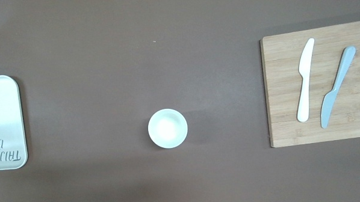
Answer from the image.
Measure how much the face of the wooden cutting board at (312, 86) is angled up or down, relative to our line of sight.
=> 8° up
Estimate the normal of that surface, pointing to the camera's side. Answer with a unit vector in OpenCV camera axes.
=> (0.00, -0.09, -1.00)
